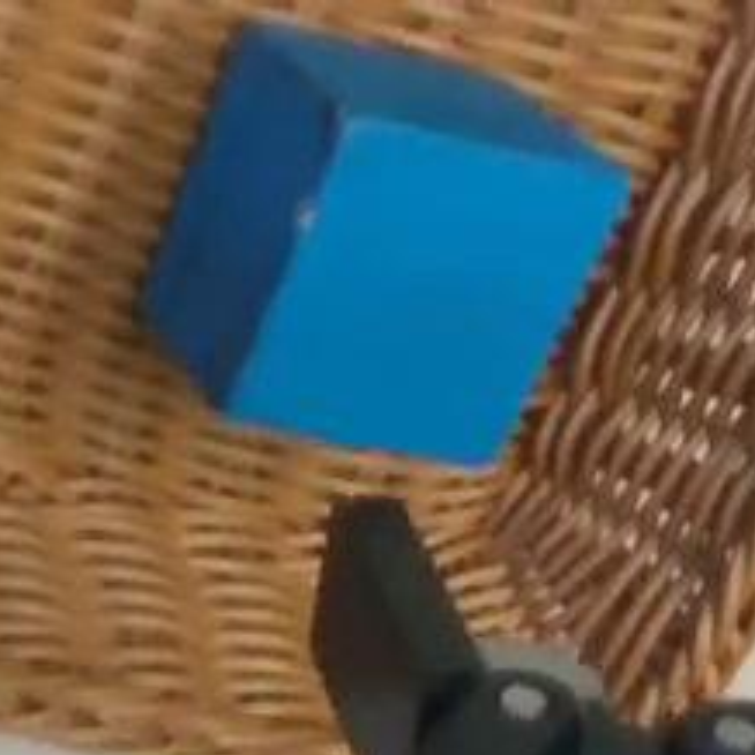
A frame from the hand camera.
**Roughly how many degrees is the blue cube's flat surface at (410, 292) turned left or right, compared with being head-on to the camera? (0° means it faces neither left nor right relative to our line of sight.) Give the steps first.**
Normal (right, down, forward): x=0.37, y=0.40, z=-0.84
Result: 24° right

